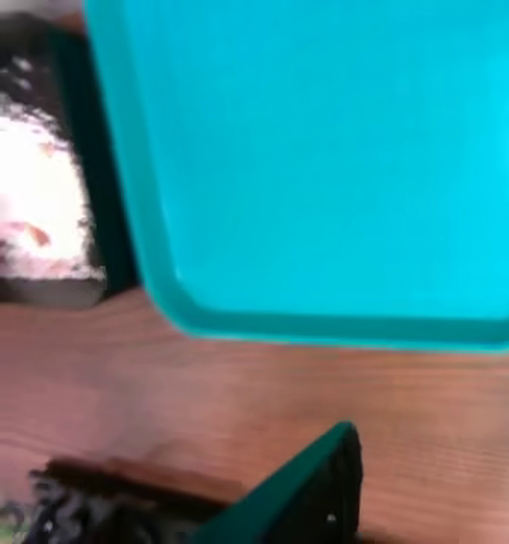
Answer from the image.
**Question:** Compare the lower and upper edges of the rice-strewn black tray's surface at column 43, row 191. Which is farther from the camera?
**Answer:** lower

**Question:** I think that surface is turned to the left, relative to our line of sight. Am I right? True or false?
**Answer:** true

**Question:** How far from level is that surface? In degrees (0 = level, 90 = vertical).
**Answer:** 2°

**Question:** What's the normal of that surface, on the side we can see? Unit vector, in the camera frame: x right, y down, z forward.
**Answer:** x=-0.68, y=0.20, z=-0.71

